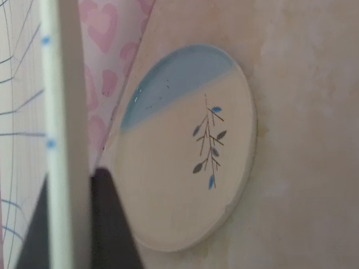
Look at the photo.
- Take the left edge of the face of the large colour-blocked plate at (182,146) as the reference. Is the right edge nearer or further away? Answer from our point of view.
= nearer
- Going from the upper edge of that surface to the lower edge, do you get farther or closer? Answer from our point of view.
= closer
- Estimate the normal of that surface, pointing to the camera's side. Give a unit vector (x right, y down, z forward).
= (-0.70, -0.31, -0.65)
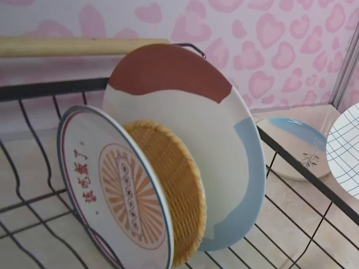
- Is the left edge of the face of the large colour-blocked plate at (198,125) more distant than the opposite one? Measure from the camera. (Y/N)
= Y
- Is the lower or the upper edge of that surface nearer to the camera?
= the upper edge
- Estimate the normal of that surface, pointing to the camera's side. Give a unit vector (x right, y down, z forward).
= (-0.73, 0.19, -0.65)
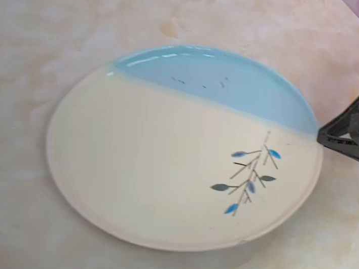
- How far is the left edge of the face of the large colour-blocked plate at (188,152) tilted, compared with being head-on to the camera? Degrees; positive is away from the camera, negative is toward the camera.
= 4
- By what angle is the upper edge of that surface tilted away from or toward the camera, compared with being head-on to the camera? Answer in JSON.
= {"direction": "away", "degrees": 31}
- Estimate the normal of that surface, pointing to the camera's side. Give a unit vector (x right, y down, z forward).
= (-0.06, -0.55, -0.83)
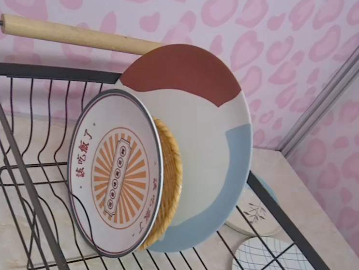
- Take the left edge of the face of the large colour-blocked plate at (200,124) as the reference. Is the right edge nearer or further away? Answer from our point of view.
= nearer
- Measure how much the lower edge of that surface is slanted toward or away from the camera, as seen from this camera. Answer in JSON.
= {"direction": "toward", "degrees": 6}
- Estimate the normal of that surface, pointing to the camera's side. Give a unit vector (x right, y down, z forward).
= (-0.54, -0.07, -0.84)
